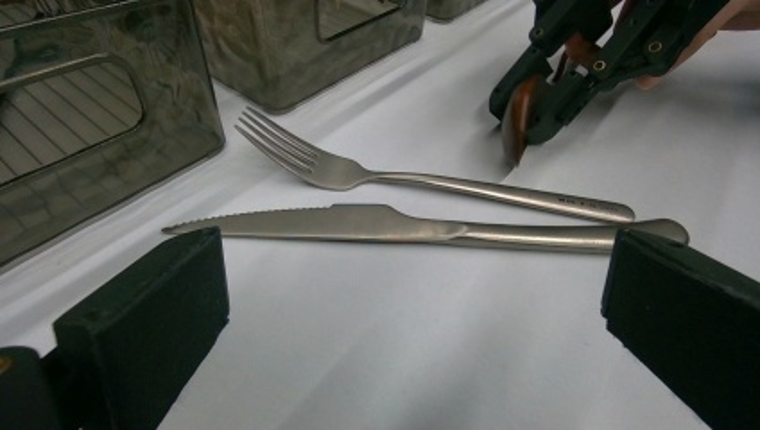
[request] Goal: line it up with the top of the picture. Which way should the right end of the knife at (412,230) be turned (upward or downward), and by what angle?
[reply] turn it up by 3°
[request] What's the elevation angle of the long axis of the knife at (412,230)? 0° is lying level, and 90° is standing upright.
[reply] 1°
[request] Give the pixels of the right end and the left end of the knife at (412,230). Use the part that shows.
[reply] (687,242) and (164,218)
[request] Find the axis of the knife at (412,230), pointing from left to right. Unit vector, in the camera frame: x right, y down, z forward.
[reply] (1.00, 0.05, 0.03)
